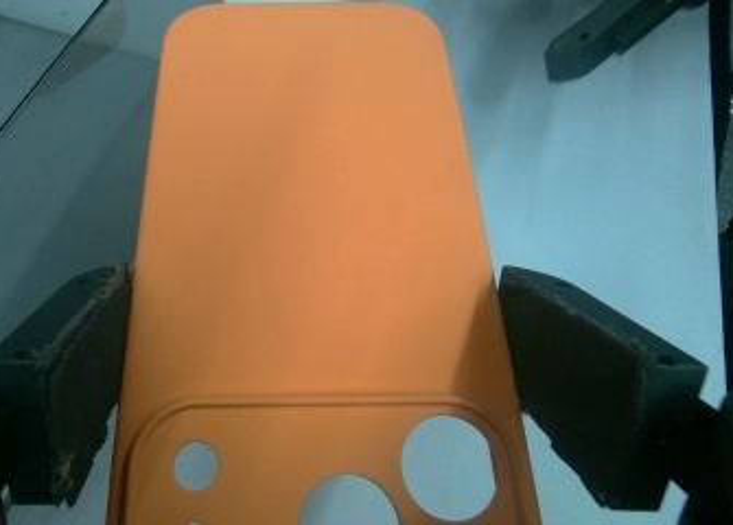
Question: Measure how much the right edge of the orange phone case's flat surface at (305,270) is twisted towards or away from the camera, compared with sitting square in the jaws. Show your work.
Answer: Normal (right, down, forward): [0.19, -0.41, -0.89]
Line between the fingertips: [0.98, 0.00, 0.20]
Result: away from the camera by 1 degree

